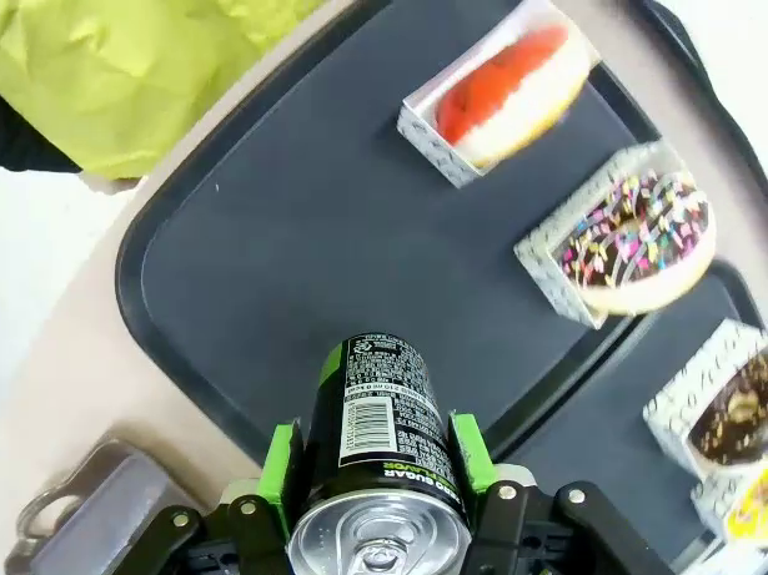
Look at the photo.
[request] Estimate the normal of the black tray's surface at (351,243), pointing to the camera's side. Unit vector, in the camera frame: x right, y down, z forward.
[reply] (0.05, 0.12, -0.99)
